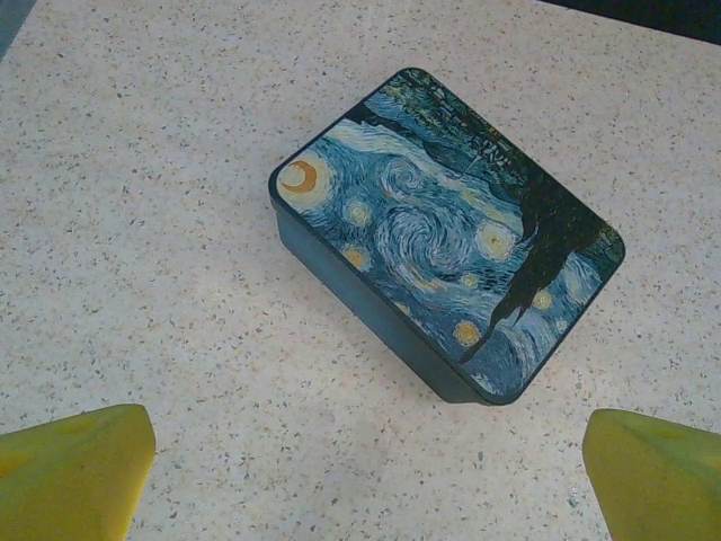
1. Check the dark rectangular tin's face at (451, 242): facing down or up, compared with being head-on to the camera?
Up.
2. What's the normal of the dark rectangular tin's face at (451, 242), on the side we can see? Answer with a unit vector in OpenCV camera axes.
x=0.11, y=-0.30, z=-0.95
